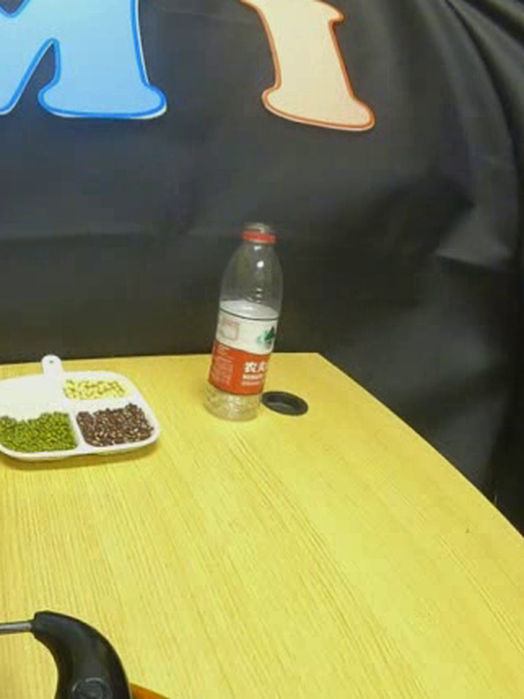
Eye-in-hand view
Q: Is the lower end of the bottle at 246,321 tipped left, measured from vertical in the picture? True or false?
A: true
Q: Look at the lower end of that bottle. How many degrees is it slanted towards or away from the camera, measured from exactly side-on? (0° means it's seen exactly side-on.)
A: 7° away from the camera
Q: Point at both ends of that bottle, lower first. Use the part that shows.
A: 227,419 and 259,223
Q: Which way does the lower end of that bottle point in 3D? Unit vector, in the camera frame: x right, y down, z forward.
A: [-0.19, 0.97, 0.17]
